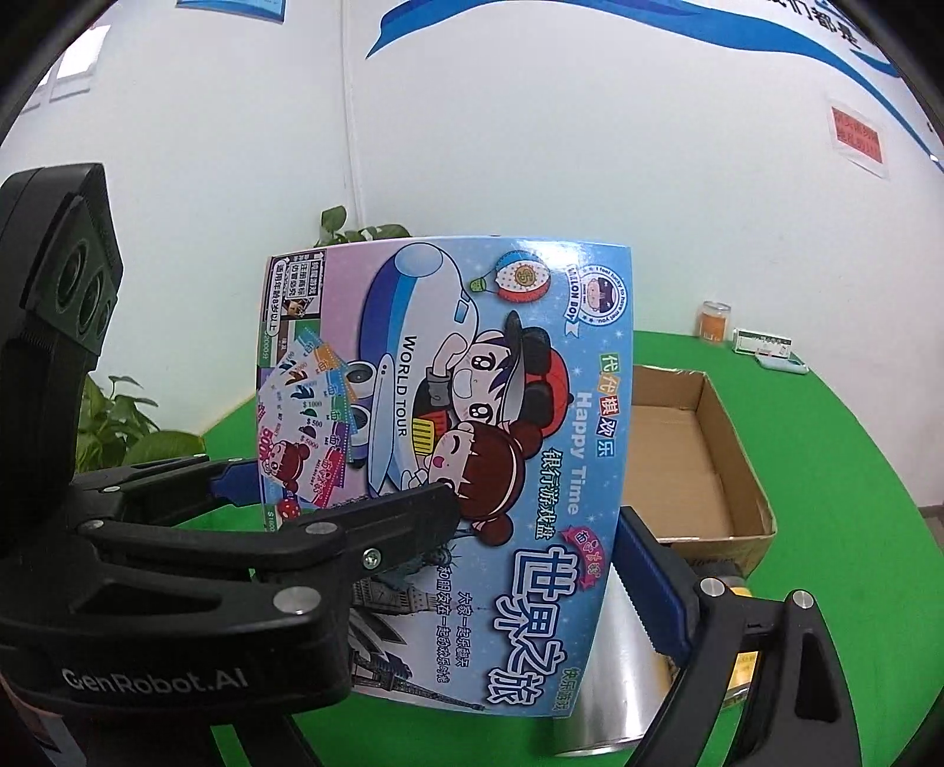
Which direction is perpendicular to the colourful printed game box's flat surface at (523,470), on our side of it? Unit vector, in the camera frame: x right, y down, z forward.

x=-0.10, y=-0.12, z=-0.99

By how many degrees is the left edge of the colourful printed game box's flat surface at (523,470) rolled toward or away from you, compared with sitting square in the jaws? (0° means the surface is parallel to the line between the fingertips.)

6 degrees away from me

